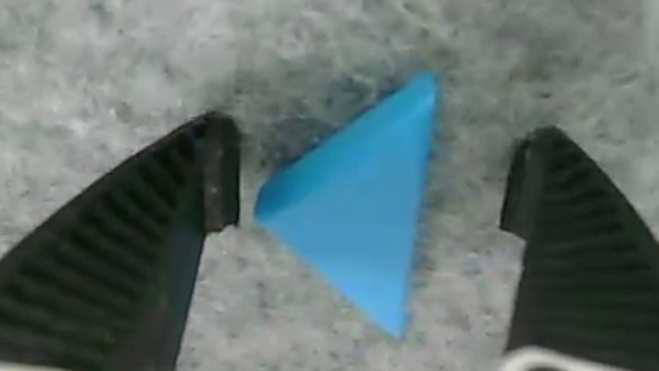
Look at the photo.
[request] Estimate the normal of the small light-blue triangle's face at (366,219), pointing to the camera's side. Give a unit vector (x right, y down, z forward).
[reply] x=0.01, y=0.64, z=-0.77
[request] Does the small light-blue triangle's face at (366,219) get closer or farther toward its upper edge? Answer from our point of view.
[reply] closer
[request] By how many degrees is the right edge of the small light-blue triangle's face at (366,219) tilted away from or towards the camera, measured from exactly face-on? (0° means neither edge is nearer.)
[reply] away from the camera by 4 degrees
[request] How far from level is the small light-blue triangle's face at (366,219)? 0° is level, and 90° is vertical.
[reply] 1 degree
